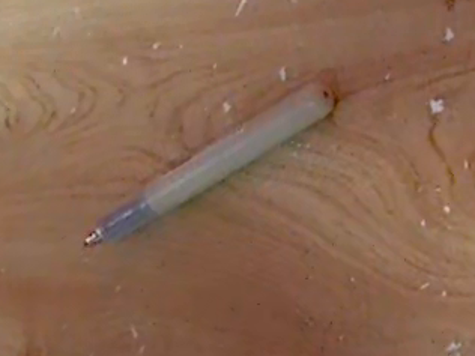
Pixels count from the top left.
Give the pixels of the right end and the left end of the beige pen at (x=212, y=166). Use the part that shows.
(x=332, y=90) and (x=87, y=244)
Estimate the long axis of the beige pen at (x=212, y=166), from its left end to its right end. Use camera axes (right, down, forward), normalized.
x=0.64, y=-0.37, z=-0.67
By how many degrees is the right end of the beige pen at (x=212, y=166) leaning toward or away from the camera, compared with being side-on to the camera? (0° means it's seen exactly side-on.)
44° toward the camera.
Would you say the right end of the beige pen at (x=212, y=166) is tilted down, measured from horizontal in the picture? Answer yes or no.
No.
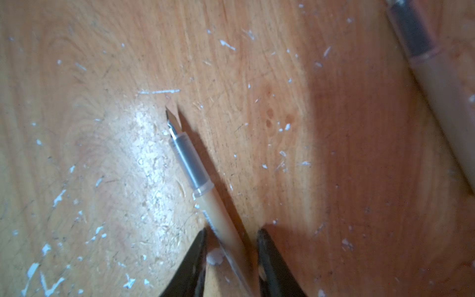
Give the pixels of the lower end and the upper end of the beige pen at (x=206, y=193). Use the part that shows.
(x=257, y=292) and (x=163, y=110)
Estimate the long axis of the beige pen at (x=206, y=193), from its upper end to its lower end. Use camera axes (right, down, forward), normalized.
x=0.46, y=0.88, z=0.11
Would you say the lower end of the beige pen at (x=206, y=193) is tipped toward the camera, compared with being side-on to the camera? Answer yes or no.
No.
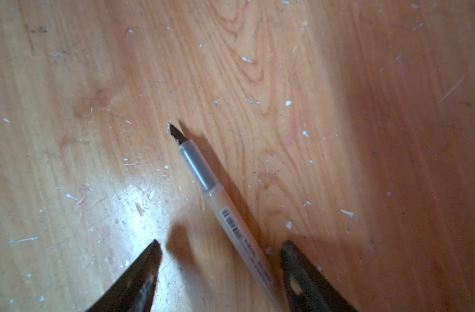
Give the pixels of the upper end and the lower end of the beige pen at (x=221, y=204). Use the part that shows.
(x=172, y=122) and (x=284, y=309)
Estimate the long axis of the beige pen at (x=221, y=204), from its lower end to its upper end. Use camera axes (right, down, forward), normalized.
x=-0.55, y=-0.83, z=0.00
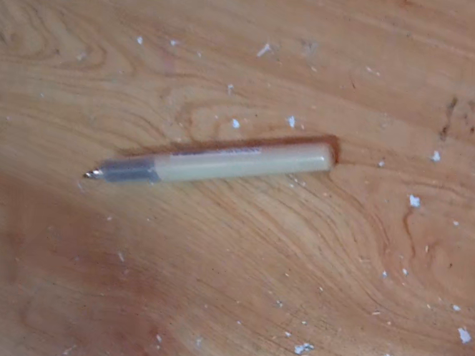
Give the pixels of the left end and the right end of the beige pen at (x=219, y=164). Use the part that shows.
(x=84, y=175) and (x=334, y=154)
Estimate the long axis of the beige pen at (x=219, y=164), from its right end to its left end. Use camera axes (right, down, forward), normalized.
x=-0.85, y=0.11, z=0.51
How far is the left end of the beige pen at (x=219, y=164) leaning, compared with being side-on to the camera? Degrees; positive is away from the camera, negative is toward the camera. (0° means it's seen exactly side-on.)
34
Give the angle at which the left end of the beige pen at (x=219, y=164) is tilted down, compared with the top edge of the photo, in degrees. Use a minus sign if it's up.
5
